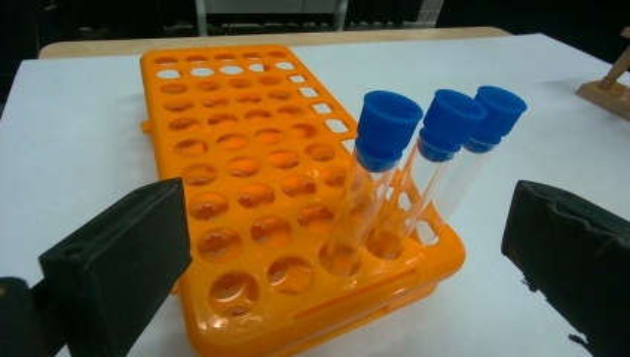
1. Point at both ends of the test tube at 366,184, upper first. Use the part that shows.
397,94 and 335,274
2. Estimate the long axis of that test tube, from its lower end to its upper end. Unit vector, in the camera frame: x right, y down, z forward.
[0.11, -0.67, -0.74]
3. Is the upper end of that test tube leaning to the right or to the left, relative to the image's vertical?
right
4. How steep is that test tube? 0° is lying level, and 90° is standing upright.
85 degrees
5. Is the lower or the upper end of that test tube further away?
lower
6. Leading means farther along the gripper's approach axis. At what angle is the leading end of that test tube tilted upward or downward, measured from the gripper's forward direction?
59 degrees down
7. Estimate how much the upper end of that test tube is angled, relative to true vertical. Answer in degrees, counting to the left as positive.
-1
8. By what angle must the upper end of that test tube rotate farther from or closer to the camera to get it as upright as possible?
turn it 5 degrees farther from the camera
